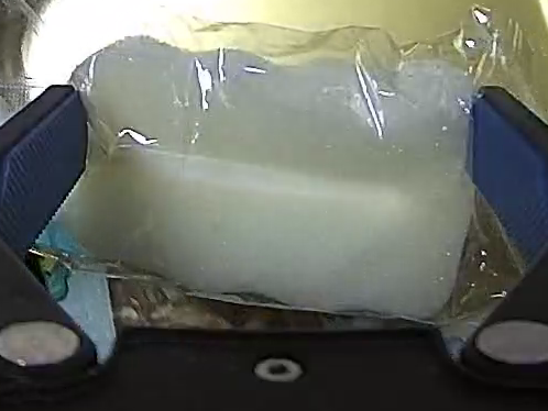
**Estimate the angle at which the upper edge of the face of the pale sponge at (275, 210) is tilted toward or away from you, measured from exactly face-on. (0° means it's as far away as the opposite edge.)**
toward by 10 degrees

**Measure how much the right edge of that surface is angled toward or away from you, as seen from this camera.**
toward by 3 degrees

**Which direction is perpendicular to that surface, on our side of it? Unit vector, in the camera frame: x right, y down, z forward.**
(-0.05, 0.16, -0.99)

